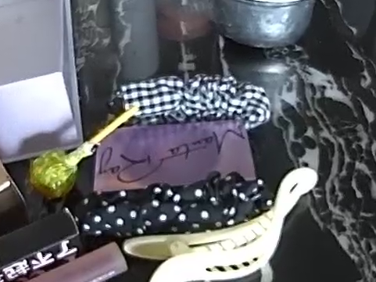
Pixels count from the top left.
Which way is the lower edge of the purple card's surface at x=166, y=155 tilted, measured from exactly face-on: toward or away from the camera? Toward the camera
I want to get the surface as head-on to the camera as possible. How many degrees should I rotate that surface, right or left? Turn it 6° right
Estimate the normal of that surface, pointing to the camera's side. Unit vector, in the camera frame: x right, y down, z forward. x=-0.05, y=-0.71, z=-0.71
